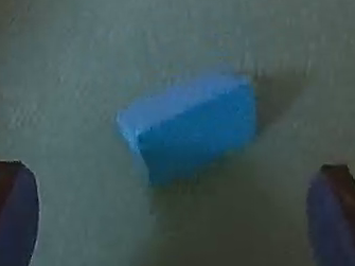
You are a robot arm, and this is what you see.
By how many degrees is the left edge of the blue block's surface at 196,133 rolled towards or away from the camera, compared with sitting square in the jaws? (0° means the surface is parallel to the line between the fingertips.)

towards the camera by 19 degrees

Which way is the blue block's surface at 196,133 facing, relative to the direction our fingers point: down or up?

down

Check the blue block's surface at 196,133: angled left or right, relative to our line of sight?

right

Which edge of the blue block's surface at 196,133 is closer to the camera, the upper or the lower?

the upper edge

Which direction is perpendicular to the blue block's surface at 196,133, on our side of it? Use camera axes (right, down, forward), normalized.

(0.33, 0.67, -0.66)

